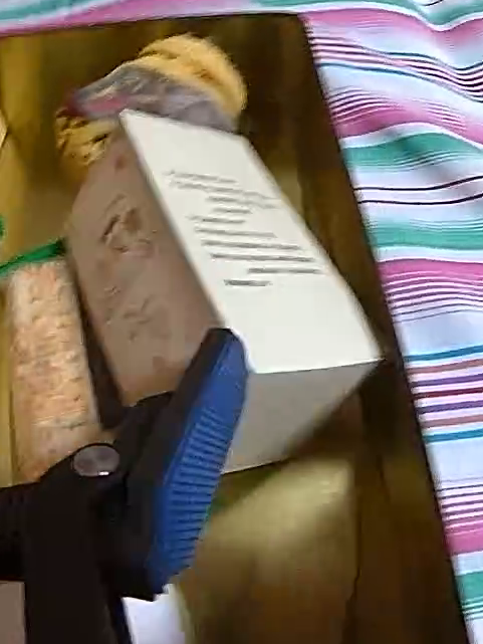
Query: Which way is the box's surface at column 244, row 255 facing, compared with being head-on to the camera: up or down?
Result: up
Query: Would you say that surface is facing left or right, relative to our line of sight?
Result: right
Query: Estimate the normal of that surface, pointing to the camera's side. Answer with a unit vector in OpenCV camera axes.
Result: (0.33, -0.62, -0.71)
